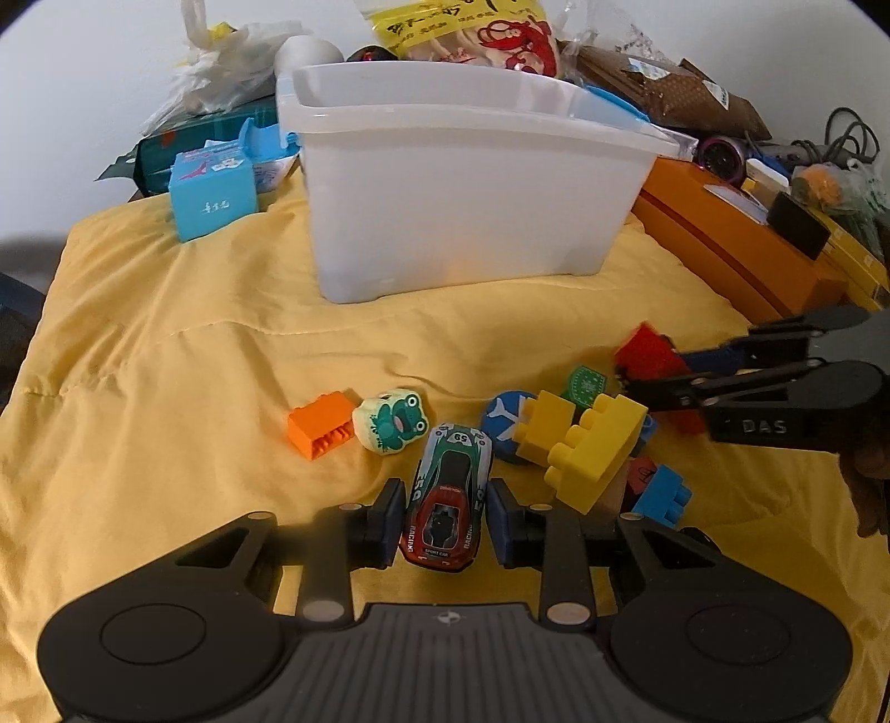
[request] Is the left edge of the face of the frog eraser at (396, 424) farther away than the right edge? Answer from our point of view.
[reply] No.
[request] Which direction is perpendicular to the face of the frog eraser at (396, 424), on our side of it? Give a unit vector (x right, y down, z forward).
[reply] [0.59, 0.00, -0.81]
